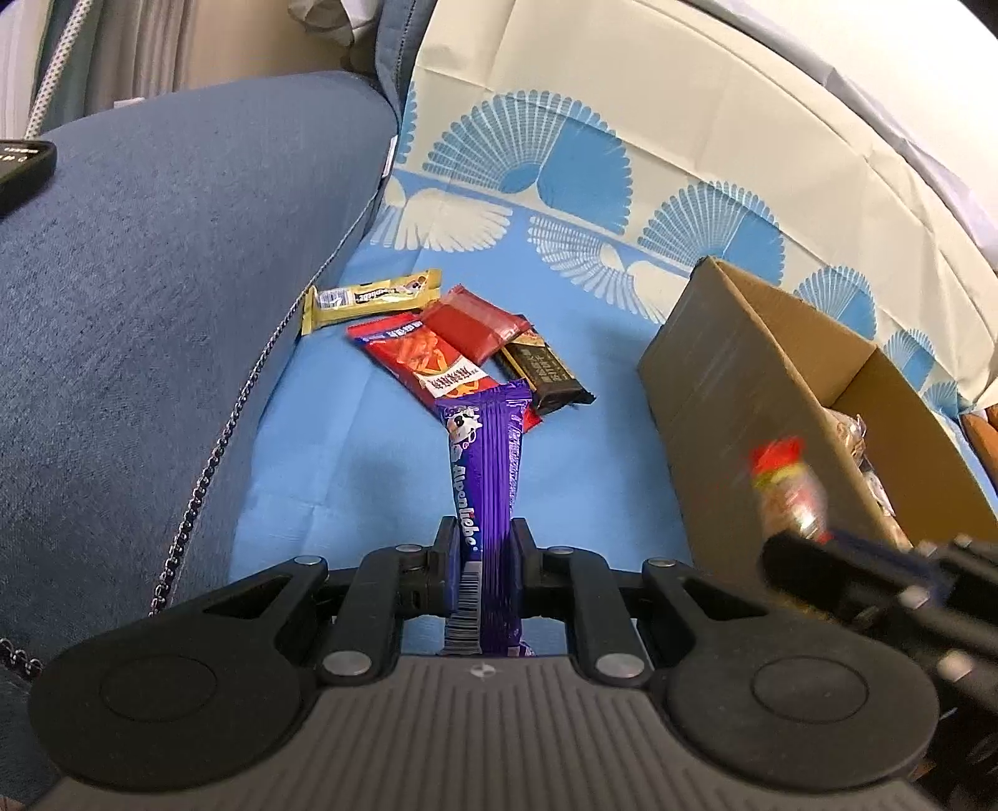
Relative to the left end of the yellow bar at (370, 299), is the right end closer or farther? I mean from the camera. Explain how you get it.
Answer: Ends: right (443, 286); left (297, 314)
Axis, left to right (right, down, forward): [0.88, -0.24, 0.42]
Result: Farther
